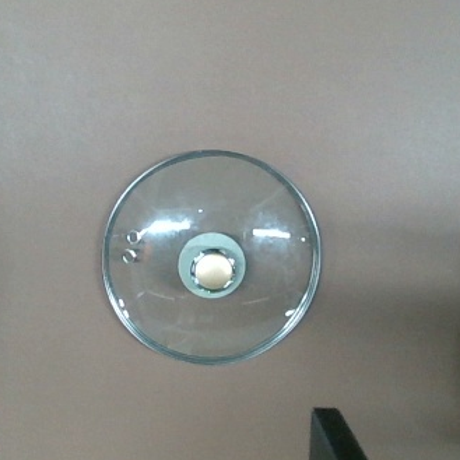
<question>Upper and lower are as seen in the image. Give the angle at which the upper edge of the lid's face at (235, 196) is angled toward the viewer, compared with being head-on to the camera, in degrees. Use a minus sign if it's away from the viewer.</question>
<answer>4</answer>
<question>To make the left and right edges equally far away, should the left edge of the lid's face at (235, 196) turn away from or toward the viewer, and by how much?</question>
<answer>Turn it away from the viewer by 7 degrees</answer>
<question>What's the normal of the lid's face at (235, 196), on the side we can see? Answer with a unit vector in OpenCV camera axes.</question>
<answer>[0.11, 0.13, -0.98]</answer>
